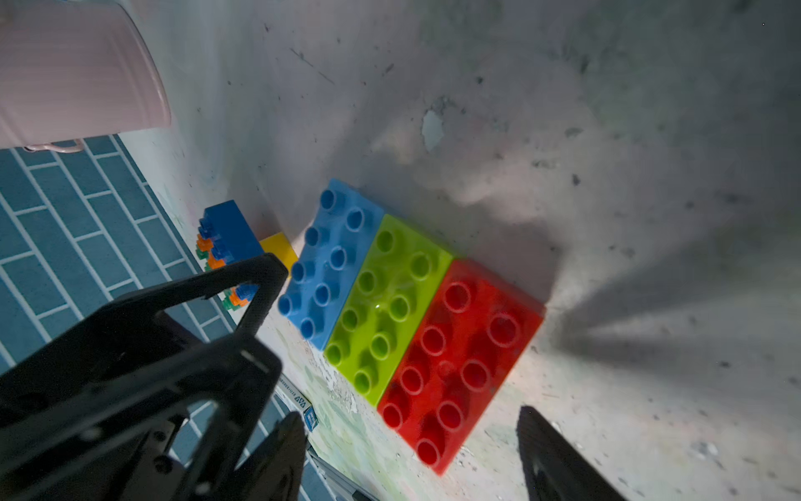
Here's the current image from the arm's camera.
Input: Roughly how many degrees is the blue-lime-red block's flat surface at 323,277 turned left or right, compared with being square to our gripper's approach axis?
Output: 34° left
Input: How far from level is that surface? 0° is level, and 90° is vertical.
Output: 30°
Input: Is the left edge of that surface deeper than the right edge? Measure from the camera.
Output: yes
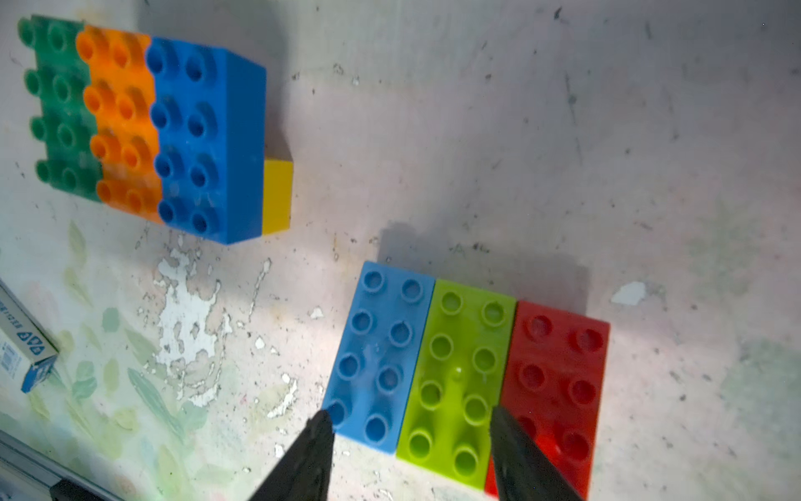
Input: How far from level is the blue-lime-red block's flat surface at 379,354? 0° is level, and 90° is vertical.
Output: 27°
